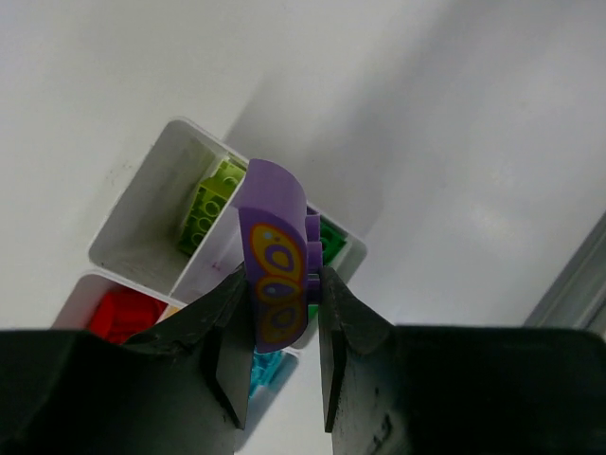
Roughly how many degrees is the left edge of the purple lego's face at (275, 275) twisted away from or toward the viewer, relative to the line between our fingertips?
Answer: 7° toward the viewer
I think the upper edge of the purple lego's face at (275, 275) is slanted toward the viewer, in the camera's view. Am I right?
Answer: yes
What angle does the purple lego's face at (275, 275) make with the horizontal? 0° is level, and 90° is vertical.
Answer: 30°
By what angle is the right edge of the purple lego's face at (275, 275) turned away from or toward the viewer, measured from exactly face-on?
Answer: 4° away from the viewer
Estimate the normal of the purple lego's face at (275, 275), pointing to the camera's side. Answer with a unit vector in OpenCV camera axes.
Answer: x=0.11, y=0.55, z=-0.83
